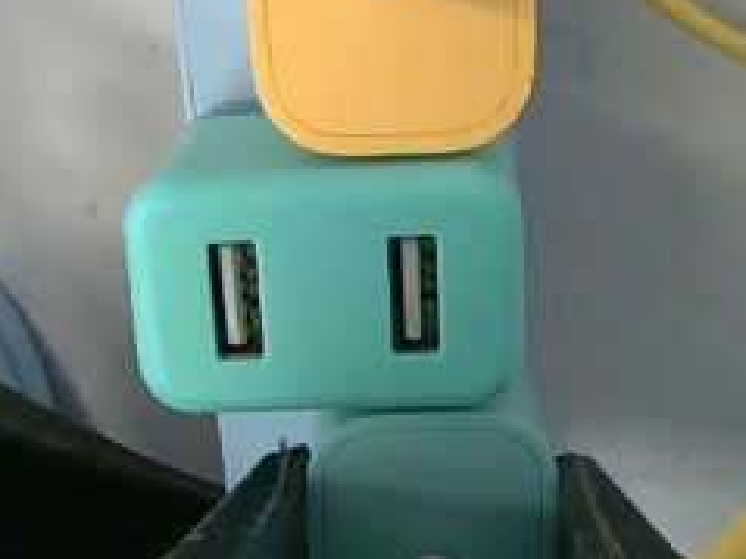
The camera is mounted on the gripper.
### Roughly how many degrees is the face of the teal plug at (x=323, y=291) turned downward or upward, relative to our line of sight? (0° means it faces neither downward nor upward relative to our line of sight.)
downward by 16°

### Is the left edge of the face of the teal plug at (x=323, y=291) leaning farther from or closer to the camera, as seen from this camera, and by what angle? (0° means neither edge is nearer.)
farther from the camera by 5°

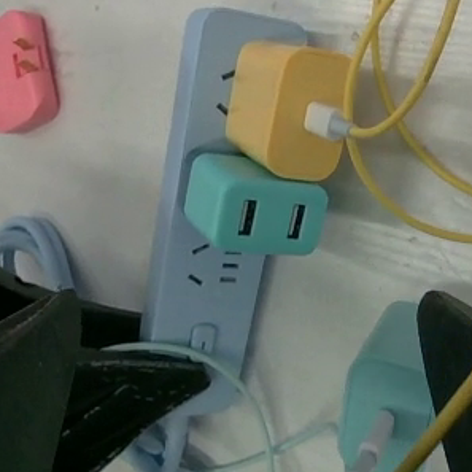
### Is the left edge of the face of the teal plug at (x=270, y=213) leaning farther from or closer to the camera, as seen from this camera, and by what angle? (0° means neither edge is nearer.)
closer to the camera by 19°

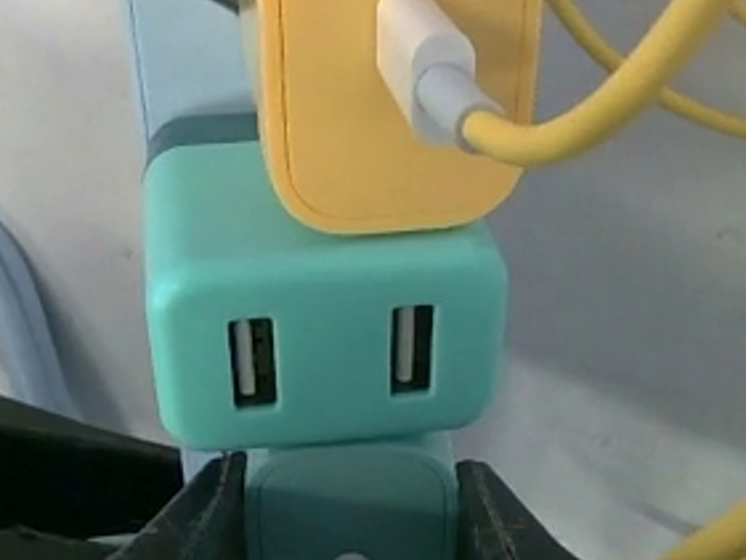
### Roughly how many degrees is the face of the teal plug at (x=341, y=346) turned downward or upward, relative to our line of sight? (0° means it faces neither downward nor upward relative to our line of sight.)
downward by 26°

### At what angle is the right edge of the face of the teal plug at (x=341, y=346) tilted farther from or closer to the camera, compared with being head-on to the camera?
farther from the camera by 4°

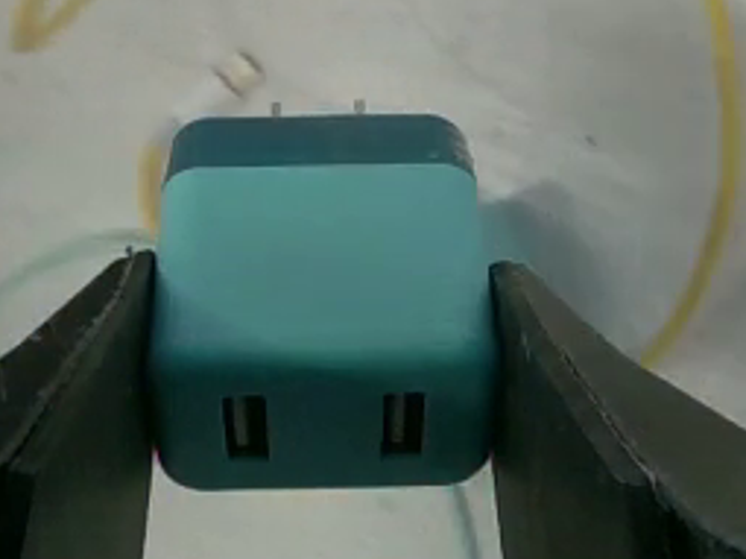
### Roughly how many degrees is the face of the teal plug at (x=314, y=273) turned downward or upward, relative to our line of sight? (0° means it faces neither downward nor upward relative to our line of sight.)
upward by 41°

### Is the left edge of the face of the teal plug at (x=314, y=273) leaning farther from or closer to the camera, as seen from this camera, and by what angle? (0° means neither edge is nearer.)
0°

